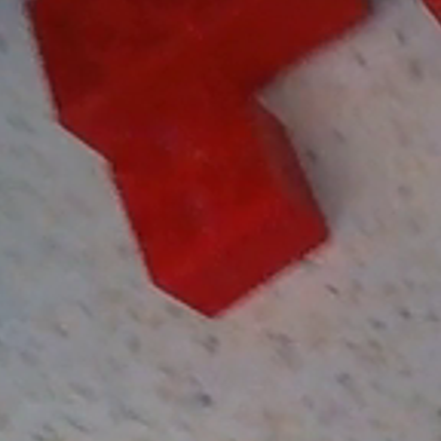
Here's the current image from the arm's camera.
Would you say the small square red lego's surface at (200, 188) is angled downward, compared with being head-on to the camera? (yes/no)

no

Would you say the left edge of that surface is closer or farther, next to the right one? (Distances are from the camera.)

farther

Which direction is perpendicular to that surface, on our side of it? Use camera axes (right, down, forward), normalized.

(-0.55, -0.36, -0.75)

